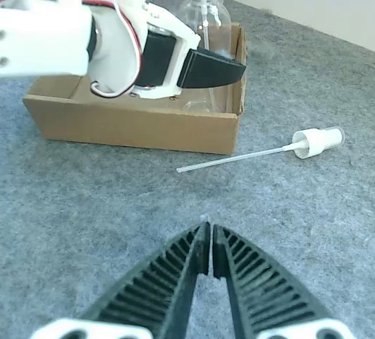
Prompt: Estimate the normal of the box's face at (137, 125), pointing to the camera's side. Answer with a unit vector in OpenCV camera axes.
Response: [-0.12, 0.78, -0.62]

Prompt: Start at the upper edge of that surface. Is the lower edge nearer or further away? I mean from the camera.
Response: further away

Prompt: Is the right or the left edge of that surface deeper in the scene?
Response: left

